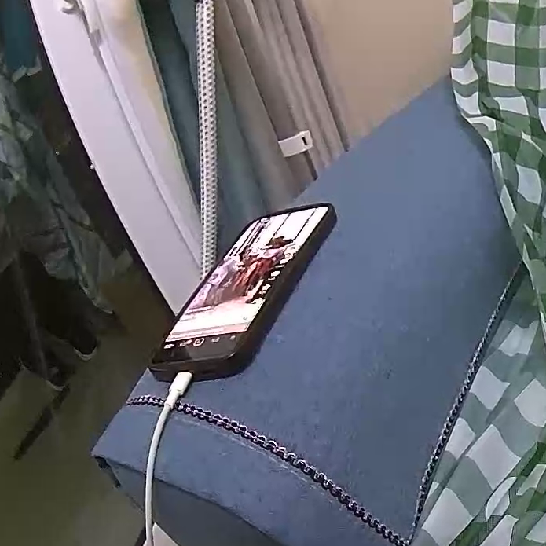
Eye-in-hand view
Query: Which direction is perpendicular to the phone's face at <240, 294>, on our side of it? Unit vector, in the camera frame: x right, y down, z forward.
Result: x=-0.38, y=-0.81, z=-0.45
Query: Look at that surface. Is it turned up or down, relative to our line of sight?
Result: up
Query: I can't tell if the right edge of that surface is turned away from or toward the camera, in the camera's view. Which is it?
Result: toward
